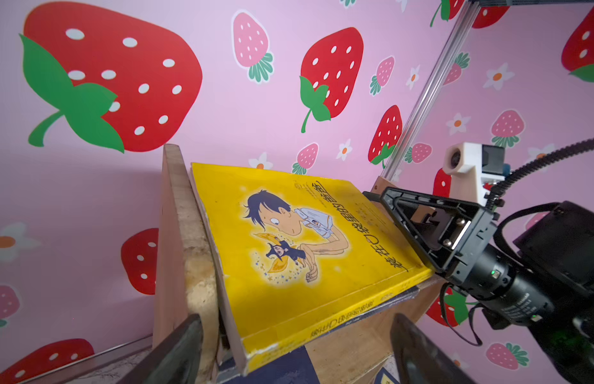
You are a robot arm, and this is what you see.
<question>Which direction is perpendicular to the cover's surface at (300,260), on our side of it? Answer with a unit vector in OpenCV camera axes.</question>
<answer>(0.38, -0.81, -0.45)</answer>
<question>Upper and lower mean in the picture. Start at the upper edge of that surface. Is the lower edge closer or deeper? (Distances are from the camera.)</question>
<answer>Closer</answer>
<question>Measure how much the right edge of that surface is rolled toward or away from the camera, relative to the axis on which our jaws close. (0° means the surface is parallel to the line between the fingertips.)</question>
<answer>Away from the camera by 22 deg</answer>
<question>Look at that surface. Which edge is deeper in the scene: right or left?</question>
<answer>The right edge</answer>
